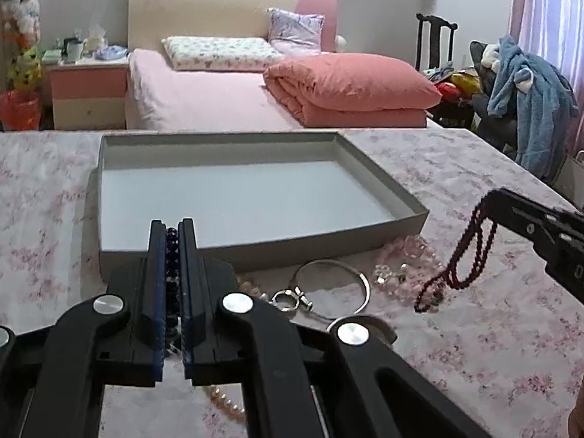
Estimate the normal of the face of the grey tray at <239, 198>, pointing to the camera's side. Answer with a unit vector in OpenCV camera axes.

(0.21, -0.79, -0.57)

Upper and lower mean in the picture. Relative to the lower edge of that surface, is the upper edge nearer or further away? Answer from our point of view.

Further away

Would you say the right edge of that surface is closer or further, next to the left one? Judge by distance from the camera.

Further

